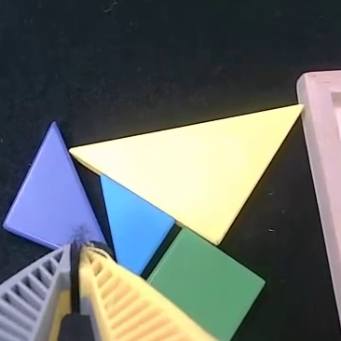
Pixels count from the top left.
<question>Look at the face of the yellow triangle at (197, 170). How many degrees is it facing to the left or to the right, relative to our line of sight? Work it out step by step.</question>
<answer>Normal (right, down, forward): (0.12, -0.30, -0.95)
Result: right by 11 deg</answer>
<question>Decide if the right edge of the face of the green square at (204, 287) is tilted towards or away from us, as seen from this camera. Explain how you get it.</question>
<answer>Normal (right, down, forward): (0.14, -0.28, -0.95)
Result: away</answer>
